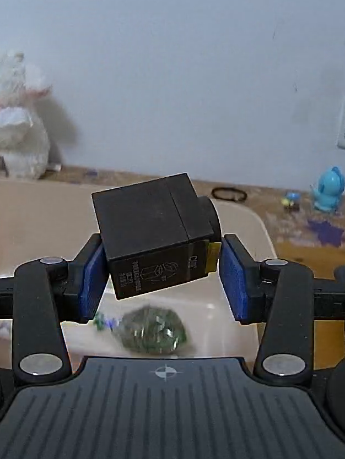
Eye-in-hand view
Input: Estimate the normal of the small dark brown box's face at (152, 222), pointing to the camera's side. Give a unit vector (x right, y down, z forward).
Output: [-0.04, -0.57, -0.82]
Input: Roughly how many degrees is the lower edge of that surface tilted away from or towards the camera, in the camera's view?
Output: 36° towards the camera
